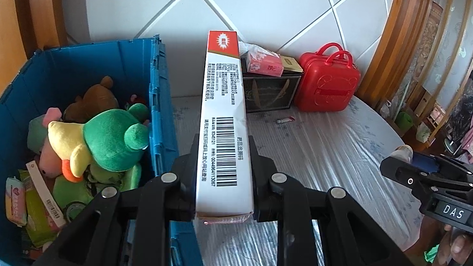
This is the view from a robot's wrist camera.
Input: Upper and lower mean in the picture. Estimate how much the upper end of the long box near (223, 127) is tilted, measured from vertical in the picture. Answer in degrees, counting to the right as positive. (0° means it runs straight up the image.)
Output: 0
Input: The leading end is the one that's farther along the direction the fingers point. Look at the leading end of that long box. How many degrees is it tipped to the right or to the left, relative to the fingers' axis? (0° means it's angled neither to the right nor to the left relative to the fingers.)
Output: 0°.
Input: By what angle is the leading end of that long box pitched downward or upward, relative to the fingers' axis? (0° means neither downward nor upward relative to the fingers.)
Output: 31° up.
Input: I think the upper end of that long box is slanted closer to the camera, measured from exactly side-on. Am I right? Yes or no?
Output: No.
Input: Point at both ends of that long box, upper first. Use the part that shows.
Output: (222, 30) and (223, 223)
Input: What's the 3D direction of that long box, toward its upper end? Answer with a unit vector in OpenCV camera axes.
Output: x=-0.05, y=-0.85, z=0.52
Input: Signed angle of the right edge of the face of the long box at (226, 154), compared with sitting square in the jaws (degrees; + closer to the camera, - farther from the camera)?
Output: 2
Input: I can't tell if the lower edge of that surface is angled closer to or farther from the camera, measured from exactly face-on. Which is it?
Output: Closer.
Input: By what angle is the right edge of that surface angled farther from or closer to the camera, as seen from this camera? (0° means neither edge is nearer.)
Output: 0°.
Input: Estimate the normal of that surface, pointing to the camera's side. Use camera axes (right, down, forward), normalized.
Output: x=0.04, y=-0.53, z=-0.85
